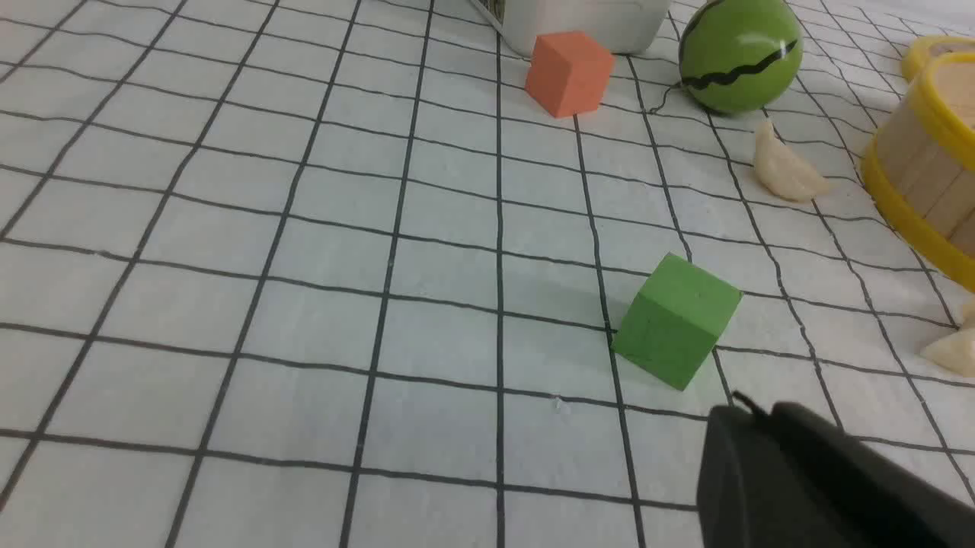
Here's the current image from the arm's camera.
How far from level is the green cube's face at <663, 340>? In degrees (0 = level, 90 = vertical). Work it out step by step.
Normal (right, down, forward): (-0.52, 0.49, -0.70)
Up: (0.21, -0.70, -0.68)
Result: 88 degrees
